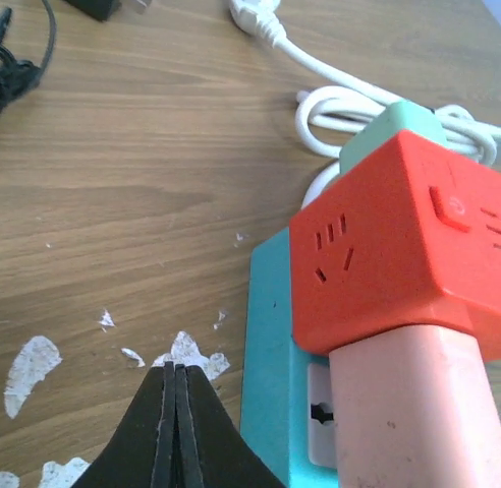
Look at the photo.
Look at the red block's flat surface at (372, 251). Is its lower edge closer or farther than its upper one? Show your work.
Normal (right, down, forward): (-0.84, -0.31, -0.44)
Result: closer
